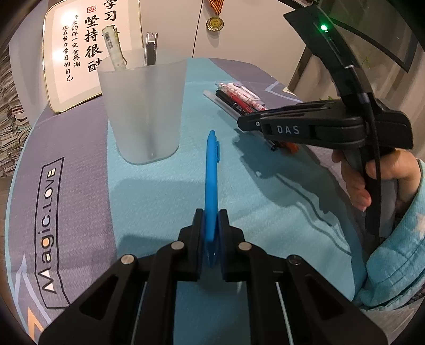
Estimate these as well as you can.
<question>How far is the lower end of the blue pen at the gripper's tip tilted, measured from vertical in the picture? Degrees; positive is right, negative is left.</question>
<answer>-1</answer>
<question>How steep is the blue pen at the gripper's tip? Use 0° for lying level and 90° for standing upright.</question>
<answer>2 deg</answer>
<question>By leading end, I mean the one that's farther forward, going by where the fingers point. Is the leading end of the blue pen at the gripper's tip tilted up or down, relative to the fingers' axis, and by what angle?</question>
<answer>41 deg up</answer>
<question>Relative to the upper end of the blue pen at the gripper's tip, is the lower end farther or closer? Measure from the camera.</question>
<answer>closer</answer>
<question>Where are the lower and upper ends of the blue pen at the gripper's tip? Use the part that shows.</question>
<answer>x=209, y=266 and x=213, y=130</answer>
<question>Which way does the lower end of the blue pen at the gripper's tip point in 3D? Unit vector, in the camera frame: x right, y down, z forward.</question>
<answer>x=-0.02, y=0.83, z=-0.55</answer>
